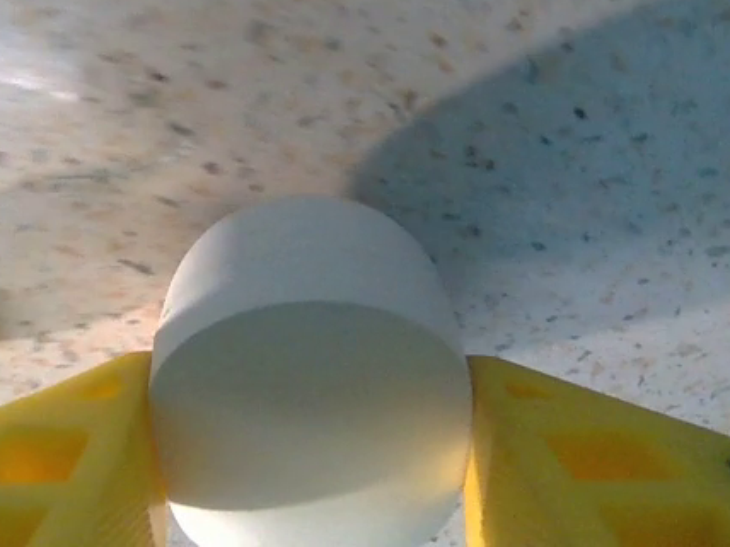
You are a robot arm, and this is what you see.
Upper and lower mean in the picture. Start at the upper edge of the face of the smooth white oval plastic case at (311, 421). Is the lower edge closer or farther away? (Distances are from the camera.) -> farther away
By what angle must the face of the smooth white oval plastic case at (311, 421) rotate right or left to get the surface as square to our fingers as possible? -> turn it left by 2°
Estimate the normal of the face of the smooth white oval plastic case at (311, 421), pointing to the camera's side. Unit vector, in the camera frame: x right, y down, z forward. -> x=0.11, y=0.50, z=-0.86
